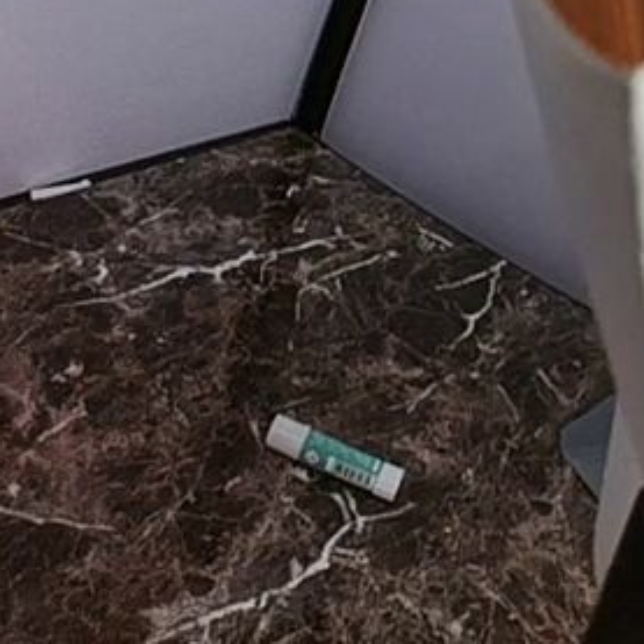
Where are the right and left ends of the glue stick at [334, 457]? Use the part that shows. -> [399, 485] and [269, 427]
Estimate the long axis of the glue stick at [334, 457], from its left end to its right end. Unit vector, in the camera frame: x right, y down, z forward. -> [0.90, 0.40, -0.16]
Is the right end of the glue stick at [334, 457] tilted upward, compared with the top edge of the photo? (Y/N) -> N
